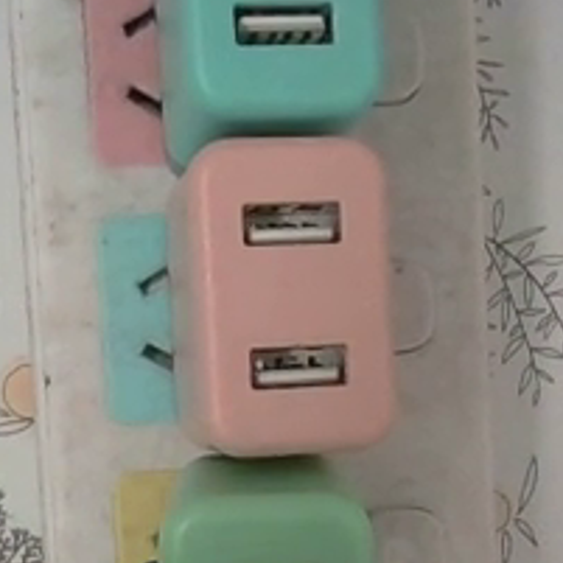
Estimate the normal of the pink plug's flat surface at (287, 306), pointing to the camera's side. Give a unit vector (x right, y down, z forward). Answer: [0.12, -0.09, -0.99]
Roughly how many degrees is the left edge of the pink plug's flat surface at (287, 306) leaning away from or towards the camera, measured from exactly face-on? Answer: towards by 7 deg
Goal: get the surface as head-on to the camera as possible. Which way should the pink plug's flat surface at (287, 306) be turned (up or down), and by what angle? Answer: turn it down by 4 deg
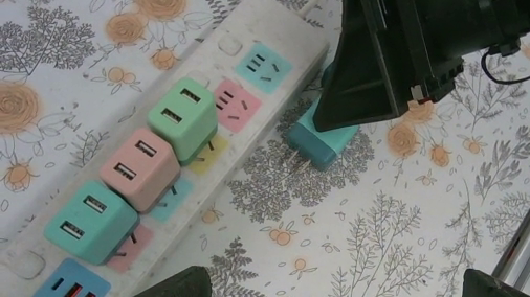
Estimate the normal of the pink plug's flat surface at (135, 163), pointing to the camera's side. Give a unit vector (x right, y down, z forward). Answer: [0.07, -0.40, -0.91]
